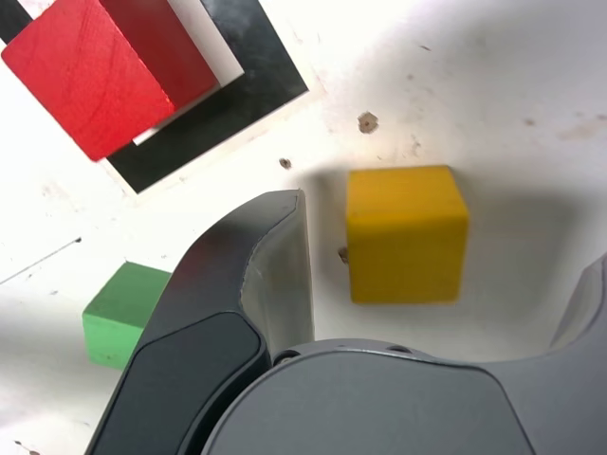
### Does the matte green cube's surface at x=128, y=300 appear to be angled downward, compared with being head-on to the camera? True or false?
False.

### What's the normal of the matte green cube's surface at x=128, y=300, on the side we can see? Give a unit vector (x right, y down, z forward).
x=0.26, y=-0.79, z=-0.55

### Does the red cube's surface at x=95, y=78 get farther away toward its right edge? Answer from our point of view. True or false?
False.

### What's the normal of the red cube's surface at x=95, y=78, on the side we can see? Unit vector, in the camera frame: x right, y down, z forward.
x=-0.11, y=0.54, z=-0.84

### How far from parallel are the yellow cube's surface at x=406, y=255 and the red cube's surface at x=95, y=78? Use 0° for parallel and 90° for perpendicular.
2 degrees.

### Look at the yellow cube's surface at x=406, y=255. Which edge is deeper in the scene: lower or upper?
The lower edge.

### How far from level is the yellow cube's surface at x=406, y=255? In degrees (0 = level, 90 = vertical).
2 degrees.

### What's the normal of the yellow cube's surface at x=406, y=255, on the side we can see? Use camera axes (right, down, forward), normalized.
x=-0.13, y=0.51, z=-0.85

